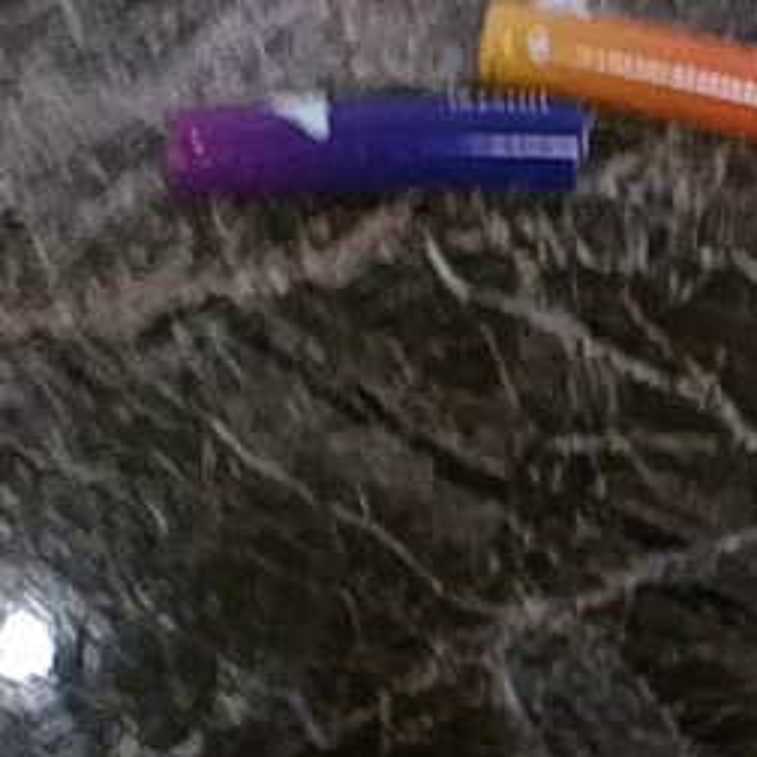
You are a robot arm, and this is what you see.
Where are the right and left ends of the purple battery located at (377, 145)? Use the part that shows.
(585, 144) and (168, 162)

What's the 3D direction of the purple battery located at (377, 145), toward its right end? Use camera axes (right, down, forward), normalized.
[1.00, -0.06, 0.03]

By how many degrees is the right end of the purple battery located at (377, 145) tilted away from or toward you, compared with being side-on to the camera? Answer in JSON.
{"direction": "away", "degrees": 2}

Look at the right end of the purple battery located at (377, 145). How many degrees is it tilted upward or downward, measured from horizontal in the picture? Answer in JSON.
{"direction": "up", "degrees": 2}

